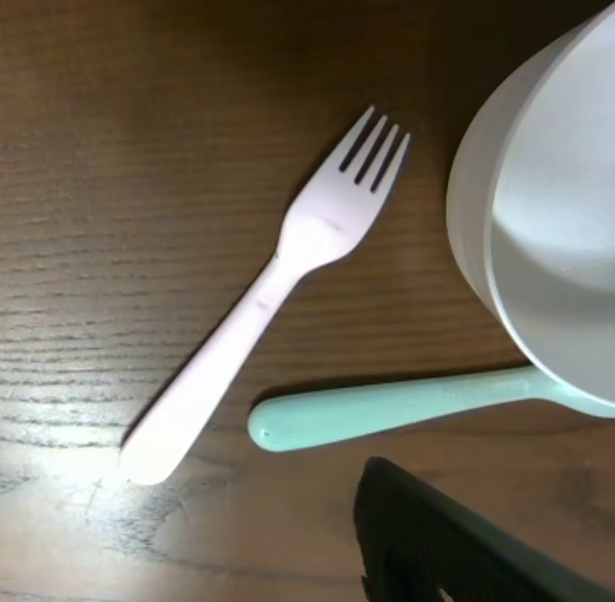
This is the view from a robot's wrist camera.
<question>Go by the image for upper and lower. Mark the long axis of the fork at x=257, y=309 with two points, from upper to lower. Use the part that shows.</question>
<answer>x=398, y=122 and x=128, y=478</answer>
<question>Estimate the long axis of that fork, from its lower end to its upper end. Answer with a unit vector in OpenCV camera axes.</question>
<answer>[0.59, -0.79, -0.14]</answer>
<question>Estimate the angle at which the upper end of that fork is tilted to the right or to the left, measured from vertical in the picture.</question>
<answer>37 degrees to the right</answer>
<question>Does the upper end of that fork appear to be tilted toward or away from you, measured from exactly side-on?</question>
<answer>toward me</answer>
